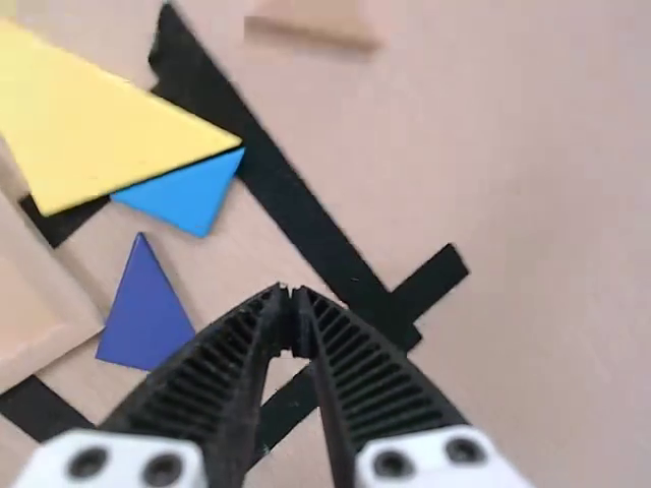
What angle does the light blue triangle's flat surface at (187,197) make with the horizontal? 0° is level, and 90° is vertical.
1 degree
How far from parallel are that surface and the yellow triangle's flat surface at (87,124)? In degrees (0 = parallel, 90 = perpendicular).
1 degree
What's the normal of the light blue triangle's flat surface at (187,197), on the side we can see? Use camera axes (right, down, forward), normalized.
(0.23, 0.22, -0.95)
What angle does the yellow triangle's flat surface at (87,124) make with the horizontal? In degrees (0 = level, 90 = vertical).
1 degree
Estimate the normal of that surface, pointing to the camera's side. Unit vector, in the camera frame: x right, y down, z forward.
(0.22, 0.20, -0.95)
